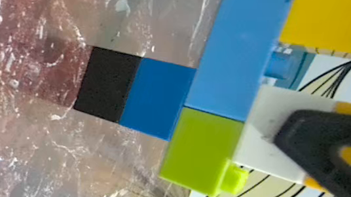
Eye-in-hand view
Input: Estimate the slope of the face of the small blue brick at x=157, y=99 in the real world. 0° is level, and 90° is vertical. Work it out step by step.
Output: Normal (right, down, forward): [-0.19, -0.06, -0.98]
Up: [0.94, 0.29, -0.16]
Result: 88°
